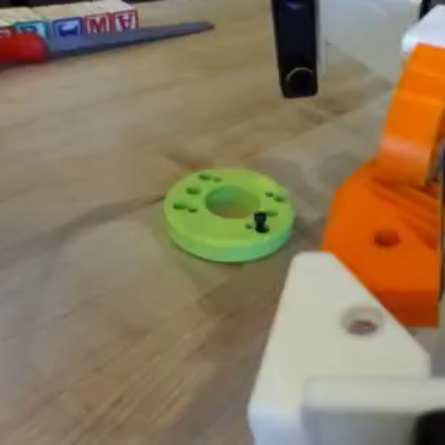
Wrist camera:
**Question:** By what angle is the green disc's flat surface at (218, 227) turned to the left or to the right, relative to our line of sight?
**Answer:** 3 deg right

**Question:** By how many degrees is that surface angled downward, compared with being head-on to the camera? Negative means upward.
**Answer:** -47

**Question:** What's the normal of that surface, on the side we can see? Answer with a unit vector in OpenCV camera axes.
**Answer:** (0.04, -0.74, -0.67)

